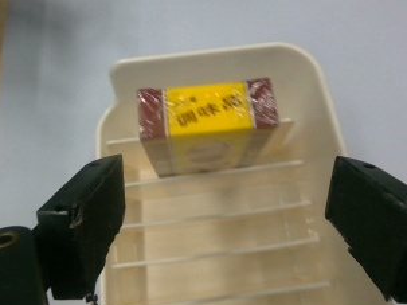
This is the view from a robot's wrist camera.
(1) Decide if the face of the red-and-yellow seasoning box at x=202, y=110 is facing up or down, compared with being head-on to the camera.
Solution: Up
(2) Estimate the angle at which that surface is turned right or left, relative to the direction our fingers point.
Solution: 0 degrees
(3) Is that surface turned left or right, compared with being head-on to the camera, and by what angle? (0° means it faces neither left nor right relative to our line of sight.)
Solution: 1 degree right
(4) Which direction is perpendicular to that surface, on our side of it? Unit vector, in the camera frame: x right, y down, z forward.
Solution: (0.03, -0.30, -0.95)
